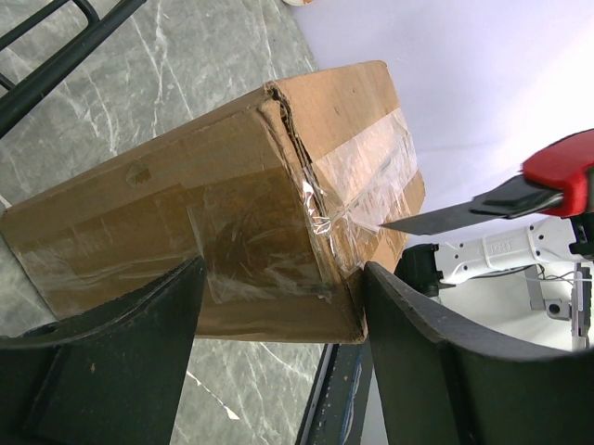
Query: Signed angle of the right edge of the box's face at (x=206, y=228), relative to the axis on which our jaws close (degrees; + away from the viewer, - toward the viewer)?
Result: -25
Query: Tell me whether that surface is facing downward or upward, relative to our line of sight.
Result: Downward
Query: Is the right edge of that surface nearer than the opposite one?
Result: Yes
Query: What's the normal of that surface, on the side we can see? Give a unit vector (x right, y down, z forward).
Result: (-0.44, 0.40, -0.80)
